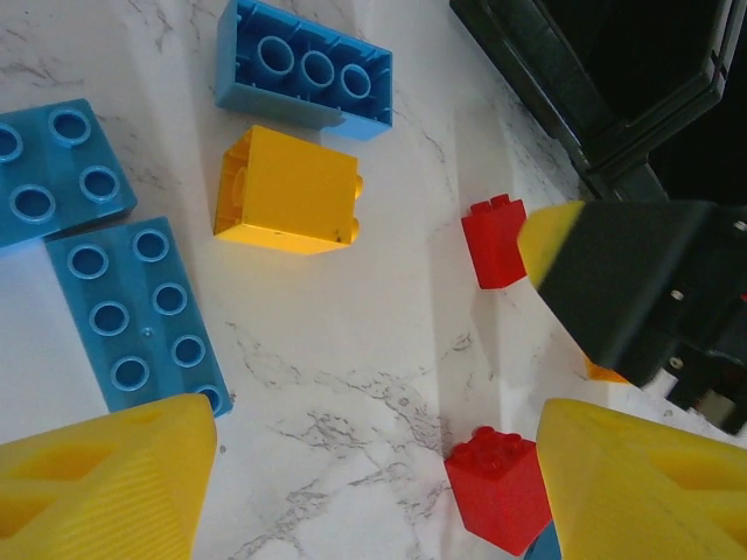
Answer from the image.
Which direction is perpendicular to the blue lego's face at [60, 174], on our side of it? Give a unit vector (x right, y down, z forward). (0.59, -0.07, -0.81)
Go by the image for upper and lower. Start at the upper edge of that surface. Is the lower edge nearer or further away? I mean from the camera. Nearer
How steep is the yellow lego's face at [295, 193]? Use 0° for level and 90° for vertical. 0°
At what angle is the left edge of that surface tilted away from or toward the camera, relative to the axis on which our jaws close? Toward by 35°
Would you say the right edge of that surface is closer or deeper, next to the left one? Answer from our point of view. Deeper
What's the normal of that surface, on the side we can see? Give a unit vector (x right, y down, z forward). (0.56, -0.05, -0.83)
